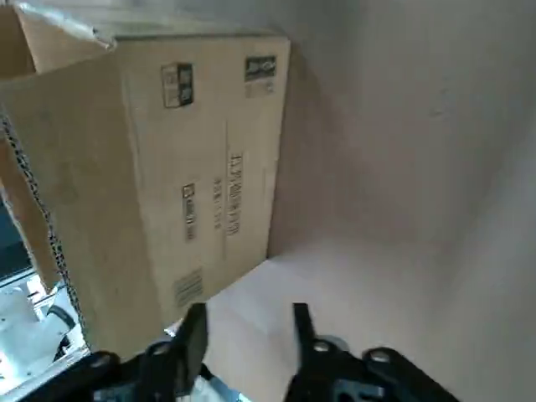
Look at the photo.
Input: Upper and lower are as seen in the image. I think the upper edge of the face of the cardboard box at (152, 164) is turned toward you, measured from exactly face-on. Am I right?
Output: Yes
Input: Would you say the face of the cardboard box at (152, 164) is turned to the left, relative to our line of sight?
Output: No
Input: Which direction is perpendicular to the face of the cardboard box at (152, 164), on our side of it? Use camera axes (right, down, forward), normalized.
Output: x=0.75, y=0.40, z=-0.52
